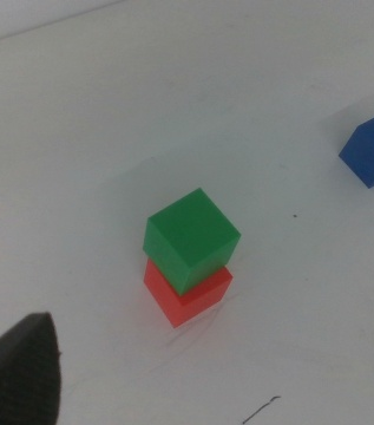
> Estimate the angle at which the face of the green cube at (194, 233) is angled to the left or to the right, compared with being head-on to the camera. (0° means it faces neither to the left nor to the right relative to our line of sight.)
10 degrees right.
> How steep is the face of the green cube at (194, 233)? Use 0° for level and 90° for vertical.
6 degrees.
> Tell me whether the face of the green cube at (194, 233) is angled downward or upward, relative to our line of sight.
Up.
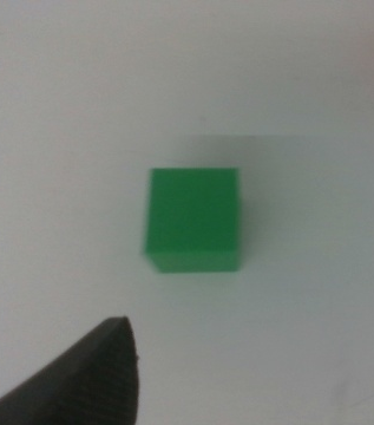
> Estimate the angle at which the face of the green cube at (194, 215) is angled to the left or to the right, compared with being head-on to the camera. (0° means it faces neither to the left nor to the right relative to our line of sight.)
7 degrees left.
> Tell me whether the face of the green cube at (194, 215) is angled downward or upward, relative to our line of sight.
Up.
